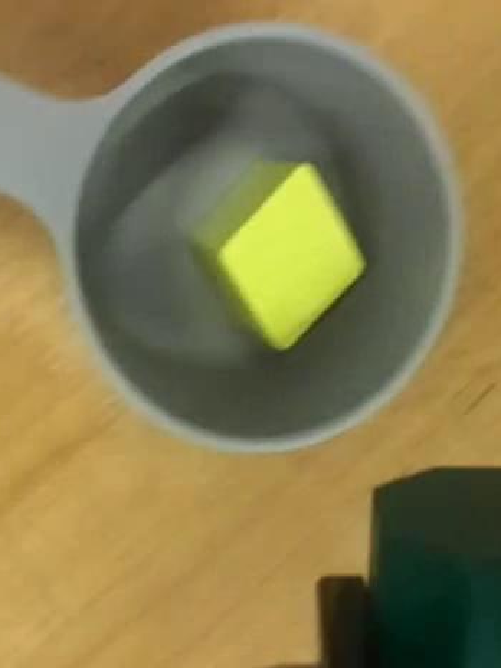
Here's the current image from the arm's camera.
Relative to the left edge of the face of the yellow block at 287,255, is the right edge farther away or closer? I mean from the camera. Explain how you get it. Normal (right, down, forward): (0.25, 0.20, -0.95)
Result: farther away
